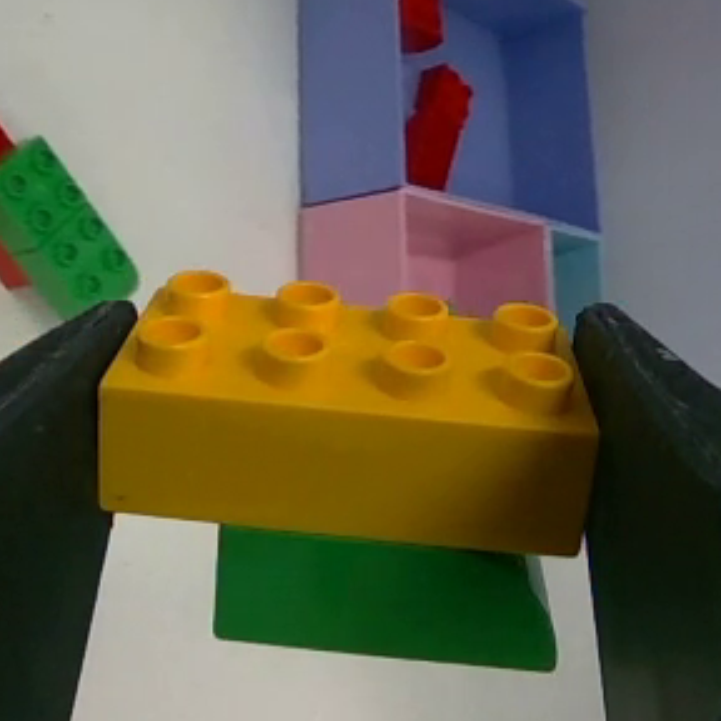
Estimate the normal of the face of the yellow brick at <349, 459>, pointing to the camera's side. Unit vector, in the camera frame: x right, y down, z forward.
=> [-0.07, 0.46, -0.88]
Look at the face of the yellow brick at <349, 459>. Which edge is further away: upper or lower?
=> The lower edge
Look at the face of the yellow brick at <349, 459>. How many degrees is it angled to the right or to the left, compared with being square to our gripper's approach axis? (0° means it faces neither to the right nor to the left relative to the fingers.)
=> To the left by 3°
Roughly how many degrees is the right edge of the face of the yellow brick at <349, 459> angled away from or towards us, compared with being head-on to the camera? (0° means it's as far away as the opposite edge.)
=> Towards us by 5°
